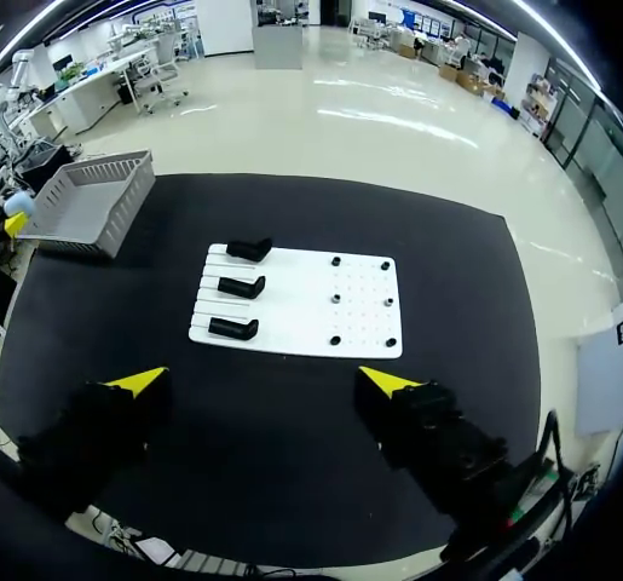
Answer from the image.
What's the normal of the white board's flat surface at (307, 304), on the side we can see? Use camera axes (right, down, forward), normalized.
x=0.10, y=-0.41, z=-0.91
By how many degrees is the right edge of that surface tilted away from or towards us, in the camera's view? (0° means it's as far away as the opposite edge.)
6 degrees away
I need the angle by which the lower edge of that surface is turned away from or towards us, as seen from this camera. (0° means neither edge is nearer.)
21 degrees towards
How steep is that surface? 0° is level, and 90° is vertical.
1 degree
